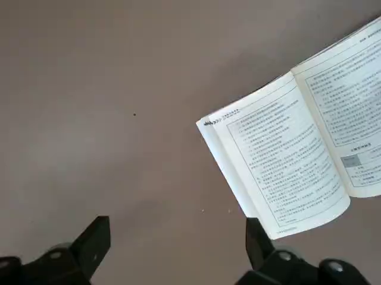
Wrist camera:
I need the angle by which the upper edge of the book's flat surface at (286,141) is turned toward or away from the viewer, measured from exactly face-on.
toward by 10 deg
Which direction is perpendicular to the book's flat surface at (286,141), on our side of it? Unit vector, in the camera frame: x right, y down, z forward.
(0.07, 0.15, -0.99)
